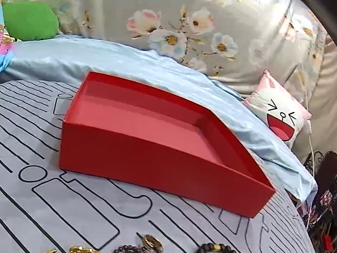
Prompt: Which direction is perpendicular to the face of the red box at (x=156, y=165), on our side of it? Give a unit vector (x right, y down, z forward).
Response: (0.20, 0.46, -0.87)

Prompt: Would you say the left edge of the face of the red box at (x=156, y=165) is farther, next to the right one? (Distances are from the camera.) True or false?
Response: false

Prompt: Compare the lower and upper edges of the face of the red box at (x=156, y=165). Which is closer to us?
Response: upper

